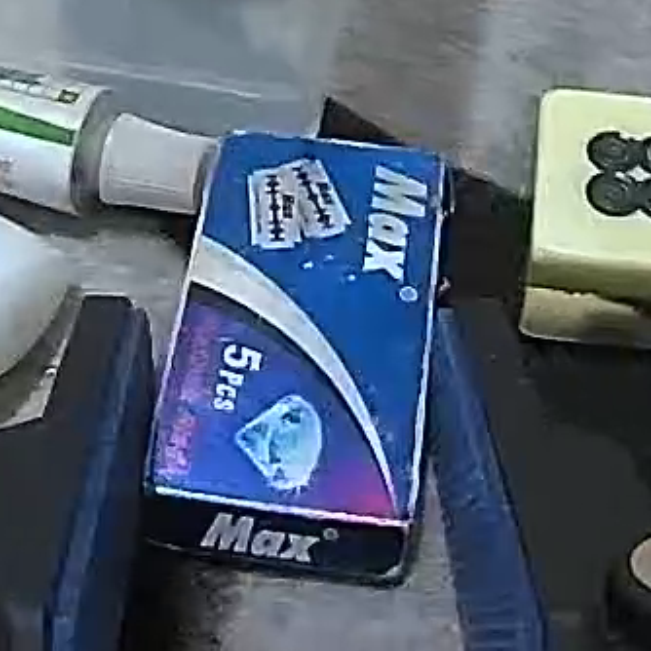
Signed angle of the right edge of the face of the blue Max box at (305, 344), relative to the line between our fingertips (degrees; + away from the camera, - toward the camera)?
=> 3
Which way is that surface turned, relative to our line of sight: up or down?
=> Up.
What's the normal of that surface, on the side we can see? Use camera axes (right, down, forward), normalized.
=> [0.08, -0.47, -0.88]
